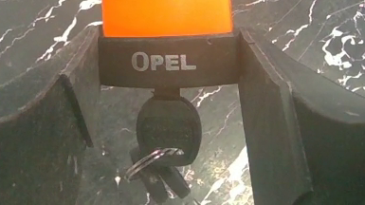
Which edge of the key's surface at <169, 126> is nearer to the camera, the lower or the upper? the upper edge
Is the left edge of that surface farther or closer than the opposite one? farther
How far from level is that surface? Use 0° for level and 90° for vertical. 35 deg
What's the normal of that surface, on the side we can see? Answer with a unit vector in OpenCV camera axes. [-0.18, 0.28, -0.94]
